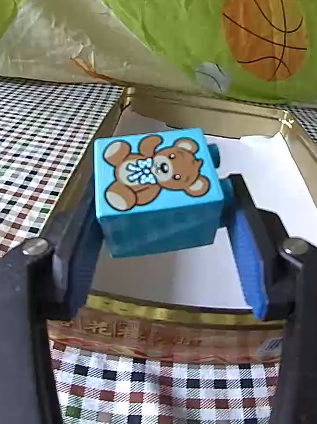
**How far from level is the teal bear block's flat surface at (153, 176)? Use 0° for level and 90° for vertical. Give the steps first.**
Normal (right, down, forward): (-0.02, -0.48, -0.88)
Up: (0.13, -0.78, -0.61)
Result: 25°

